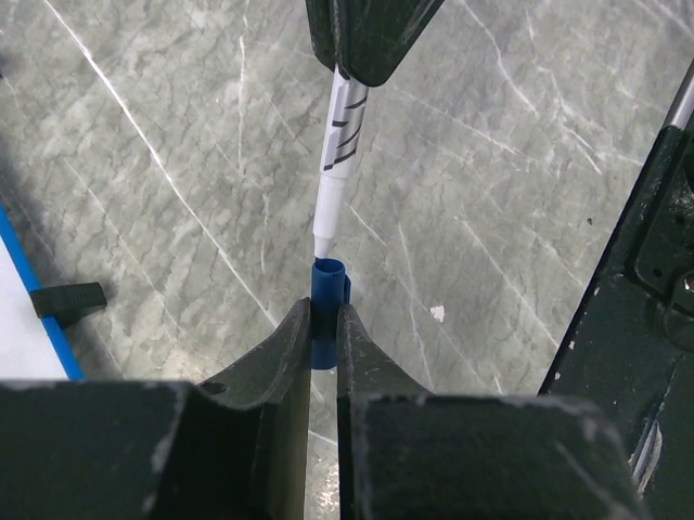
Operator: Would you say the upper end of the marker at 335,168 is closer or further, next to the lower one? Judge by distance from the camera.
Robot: closer
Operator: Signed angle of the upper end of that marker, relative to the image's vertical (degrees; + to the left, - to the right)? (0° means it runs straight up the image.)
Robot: -11
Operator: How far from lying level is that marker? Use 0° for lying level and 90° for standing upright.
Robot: 45 degrees
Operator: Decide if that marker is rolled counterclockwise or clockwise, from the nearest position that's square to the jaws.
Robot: CW
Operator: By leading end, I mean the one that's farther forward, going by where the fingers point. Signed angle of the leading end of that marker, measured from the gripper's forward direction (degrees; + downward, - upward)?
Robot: -72
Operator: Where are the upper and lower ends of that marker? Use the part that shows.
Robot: 354,71 and 318,258
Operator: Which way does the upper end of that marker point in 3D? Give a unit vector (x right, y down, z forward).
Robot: (0.19, -0.83, -0.52)
